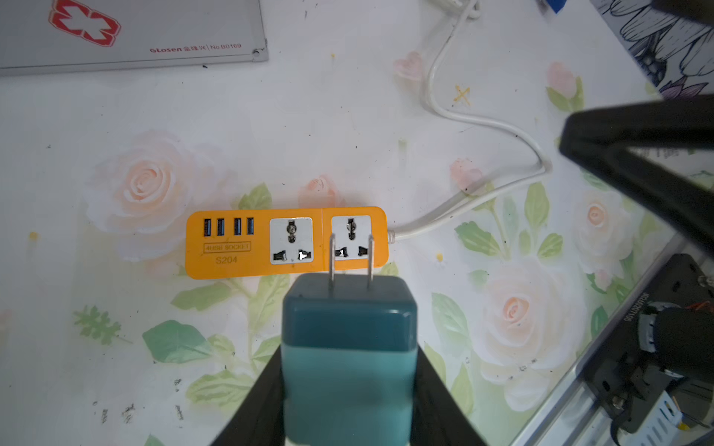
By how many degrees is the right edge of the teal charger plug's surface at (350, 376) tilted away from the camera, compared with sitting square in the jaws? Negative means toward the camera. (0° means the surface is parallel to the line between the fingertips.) -2
